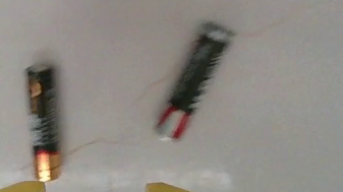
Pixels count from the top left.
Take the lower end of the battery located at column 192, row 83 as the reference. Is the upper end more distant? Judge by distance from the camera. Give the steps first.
Ends: upper column 220, row 24; lower column 165, row 141
Axis, lower to upper (right, down, forward): (0.40, -0.87, -0.27)
Result: no
